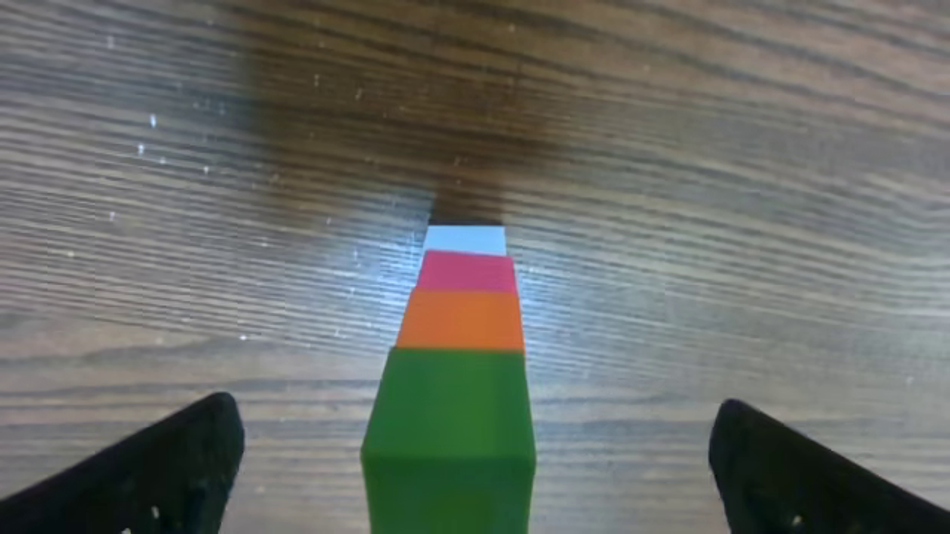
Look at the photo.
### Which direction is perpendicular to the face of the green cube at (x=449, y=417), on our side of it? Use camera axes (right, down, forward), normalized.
(0.05, -0.88, -0.47)

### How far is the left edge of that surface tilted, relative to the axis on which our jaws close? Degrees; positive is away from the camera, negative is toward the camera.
-2

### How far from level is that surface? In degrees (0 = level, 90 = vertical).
86 degrees

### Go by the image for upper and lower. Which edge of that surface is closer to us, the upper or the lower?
lower

